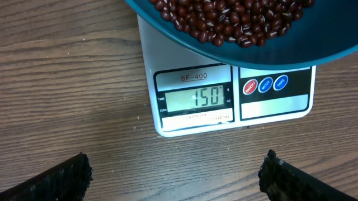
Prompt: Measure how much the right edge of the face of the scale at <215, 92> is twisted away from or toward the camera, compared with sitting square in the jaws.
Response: Away by 4 degrees.

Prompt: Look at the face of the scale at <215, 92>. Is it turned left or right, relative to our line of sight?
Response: Right.

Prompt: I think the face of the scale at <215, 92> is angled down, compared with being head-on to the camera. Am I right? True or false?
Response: True.

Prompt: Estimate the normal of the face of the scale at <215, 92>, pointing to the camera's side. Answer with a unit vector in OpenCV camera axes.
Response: (0.07, 0.24, -0.97)

